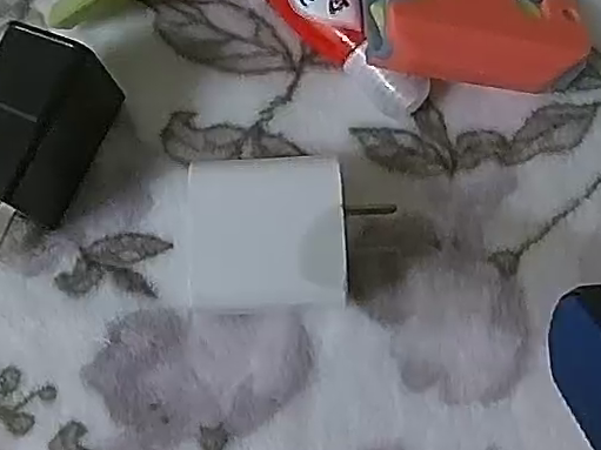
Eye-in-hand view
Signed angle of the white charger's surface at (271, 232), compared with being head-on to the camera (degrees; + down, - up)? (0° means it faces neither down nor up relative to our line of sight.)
-11
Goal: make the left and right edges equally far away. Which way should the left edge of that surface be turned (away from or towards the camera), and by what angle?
turn it towards the camera by 4°
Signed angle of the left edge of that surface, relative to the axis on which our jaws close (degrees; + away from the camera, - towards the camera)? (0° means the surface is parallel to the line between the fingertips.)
7
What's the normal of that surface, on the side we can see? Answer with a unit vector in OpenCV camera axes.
[-0.03, -0.21, -0.98]
